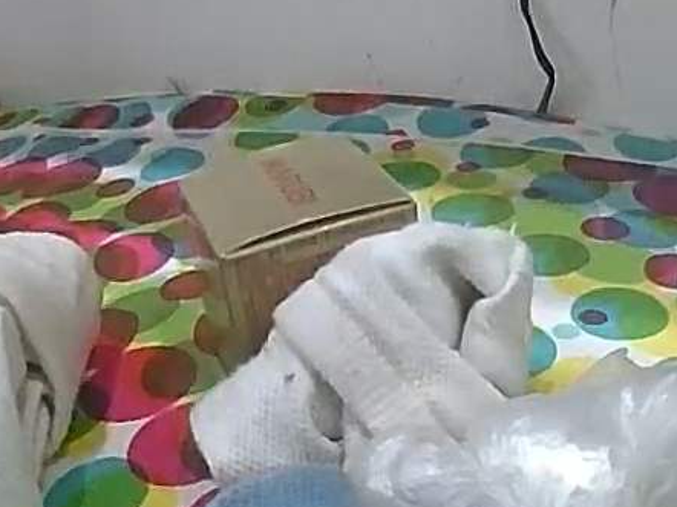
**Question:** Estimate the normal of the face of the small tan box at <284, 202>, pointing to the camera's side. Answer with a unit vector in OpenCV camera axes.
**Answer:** (-0.14, -0.85, -0.51)

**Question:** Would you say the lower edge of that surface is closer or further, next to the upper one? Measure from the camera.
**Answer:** Closer

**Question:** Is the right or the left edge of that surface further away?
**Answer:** The left edge

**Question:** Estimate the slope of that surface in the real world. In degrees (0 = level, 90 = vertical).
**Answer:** 2 degrees

